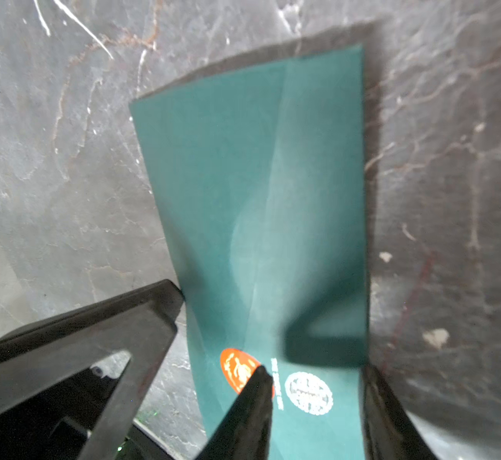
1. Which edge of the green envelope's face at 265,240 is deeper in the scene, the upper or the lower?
Lower.
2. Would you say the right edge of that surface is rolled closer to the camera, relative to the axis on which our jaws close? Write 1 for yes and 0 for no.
1
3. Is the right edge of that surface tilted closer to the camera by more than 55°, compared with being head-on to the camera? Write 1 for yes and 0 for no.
0
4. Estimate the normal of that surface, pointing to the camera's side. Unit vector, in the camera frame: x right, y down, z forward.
x=-0.67, y=0.31, z=-0.67
